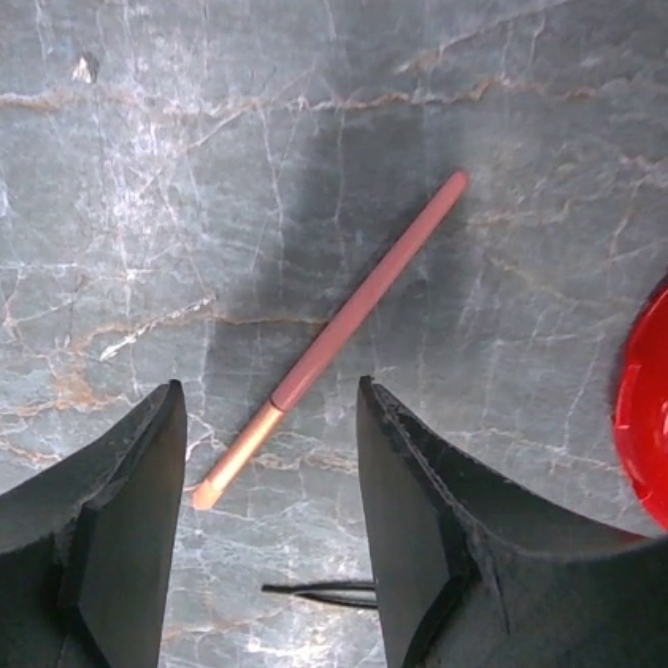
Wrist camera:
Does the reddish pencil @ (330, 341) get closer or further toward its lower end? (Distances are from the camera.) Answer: Further
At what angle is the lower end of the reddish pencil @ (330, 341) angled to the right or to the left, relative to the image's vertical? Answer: Left by 39 degrees
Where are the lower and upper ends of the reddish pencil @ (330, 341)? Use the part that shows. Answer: (195, 507) and (466, 173)
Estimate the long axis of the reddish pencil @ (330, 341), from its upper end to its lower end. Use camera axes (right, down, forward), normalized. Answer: x=-0.59, y=0.73, z=0.34
